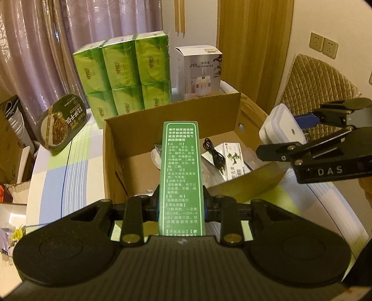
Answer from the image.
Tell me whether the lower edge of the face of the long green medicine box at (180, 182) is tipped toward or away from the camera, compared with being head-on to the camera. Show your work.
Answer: Normal (right, down, forward): [0.05, -0.49, -0.87]
Result: toward
